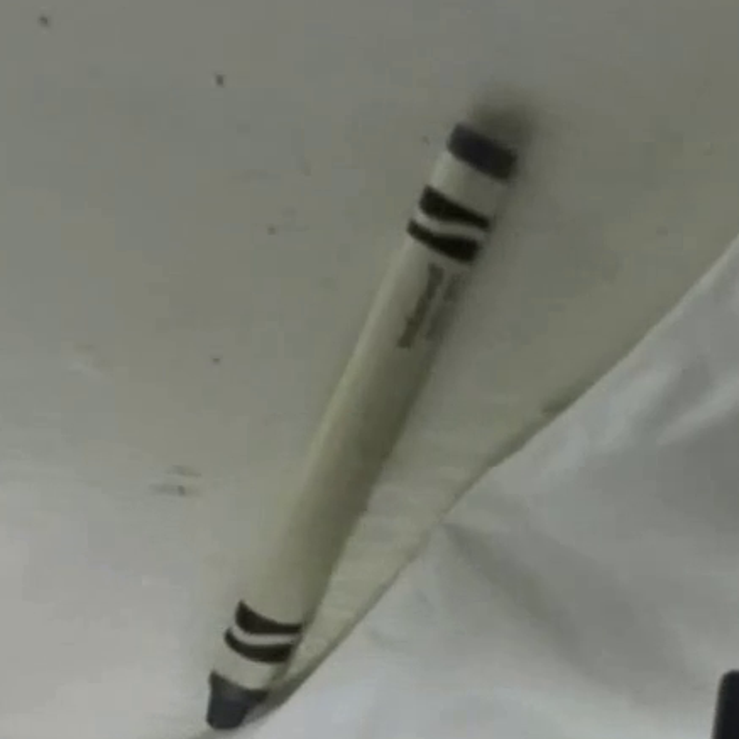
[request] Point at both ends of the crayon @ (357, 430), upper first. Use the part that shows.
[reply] (487, 136) and (223, 730)
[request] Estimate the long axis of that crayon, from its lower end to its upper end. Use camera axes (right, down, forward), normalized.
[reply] [0.39, -0.88, -0.26]
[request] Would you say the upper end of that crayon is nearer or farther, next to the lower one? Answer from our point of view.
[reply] Nearer
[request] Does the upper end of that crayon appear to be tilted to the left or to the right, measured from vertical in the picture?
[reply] To the right
